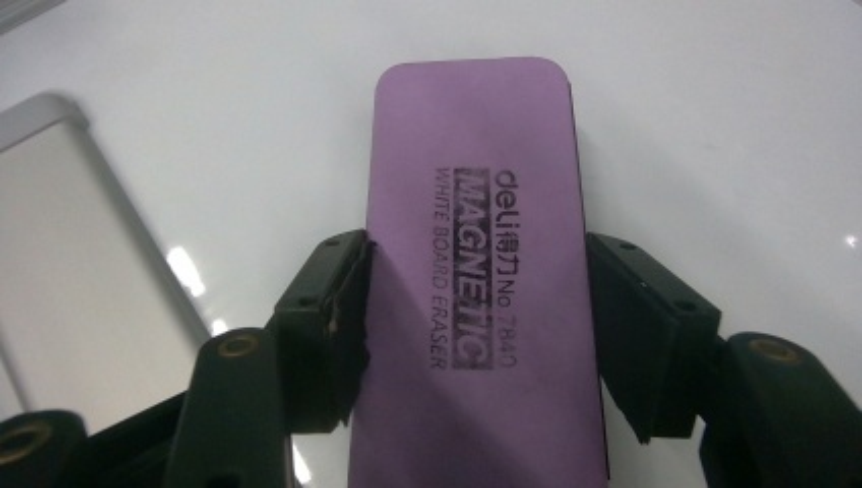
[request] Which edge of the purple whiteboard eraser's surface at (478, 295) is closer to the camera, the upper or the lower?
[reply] lower
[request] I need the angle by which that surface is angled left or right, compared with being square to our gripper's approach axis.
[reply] 7° left
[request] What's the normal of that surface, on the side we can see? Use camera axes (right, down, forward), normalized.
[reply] (-0.09, -0.28, -0.96)
